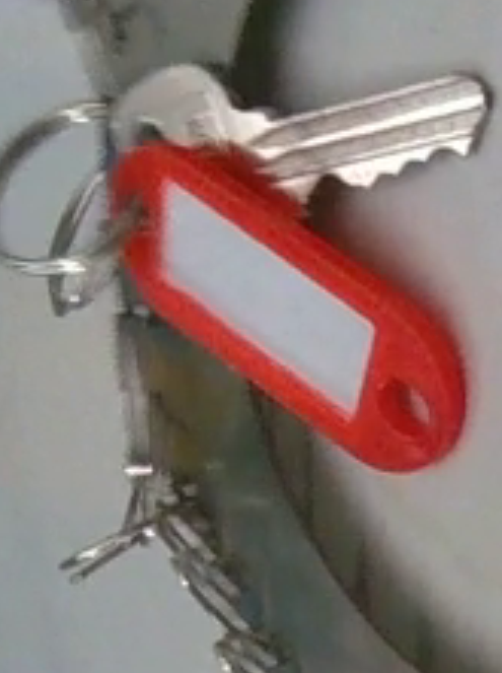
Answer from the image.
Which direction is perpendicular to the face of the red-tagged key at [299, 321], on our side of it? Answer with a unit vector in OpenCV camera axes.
x=-0.68, y=0.27, z=-0.68

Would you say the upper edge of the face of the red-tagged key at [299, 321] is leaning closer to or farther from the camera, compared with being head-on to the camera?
closer

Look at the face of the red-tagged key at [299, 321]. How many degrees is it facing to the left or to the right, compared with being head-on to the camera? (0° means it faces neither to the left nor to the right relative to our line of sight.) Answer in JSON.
{"direction": "left", "degrees": 43}

